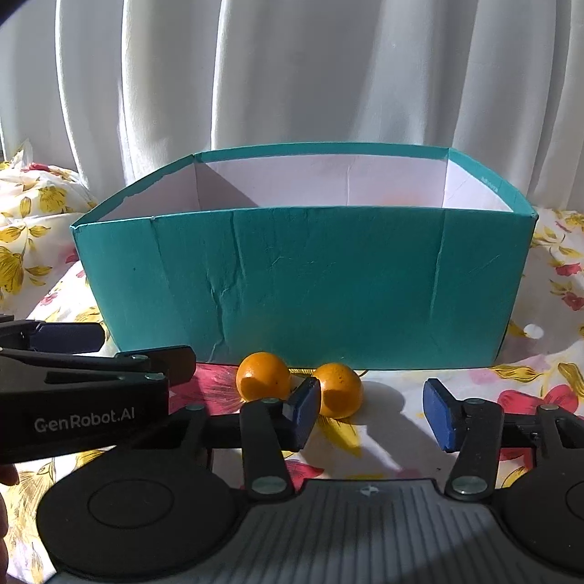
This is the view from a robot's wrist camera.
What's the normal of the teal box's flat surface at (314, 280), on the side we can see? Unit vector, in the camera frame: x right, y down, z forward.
[-0.16, 0.55, -0.82]
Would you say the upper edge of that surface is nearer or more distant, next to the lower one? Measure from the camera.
Nearer
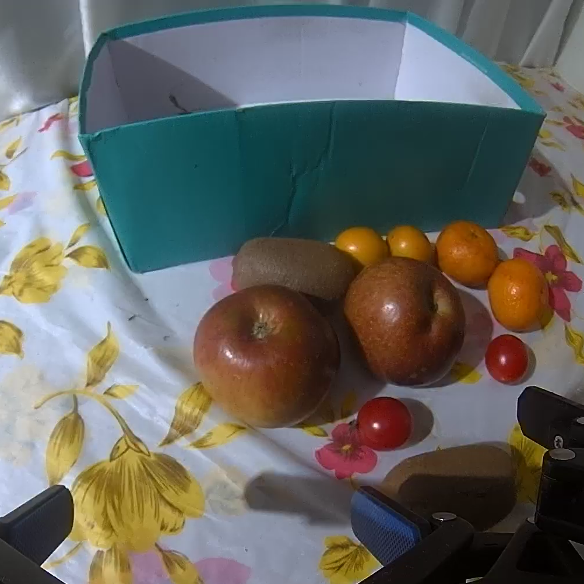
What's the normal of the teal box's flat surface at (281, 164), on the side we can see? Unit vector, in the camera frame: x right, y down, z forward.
[0.24, 0.78, -0.58]
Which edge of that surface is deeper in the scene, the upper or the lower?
Lower
